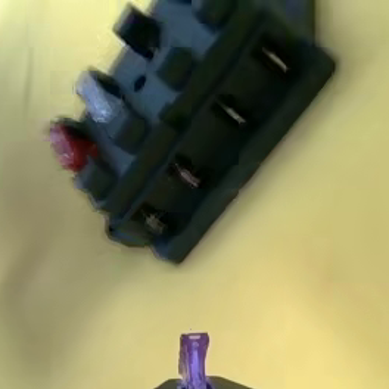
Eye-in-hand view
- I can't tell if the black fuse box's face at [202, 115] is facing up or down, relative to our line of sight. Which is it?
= Down
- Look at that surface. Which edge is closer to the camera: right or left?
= Left
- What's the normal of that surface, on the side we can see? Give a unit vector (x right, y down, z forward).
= [0.15, 0.38, -0.91]
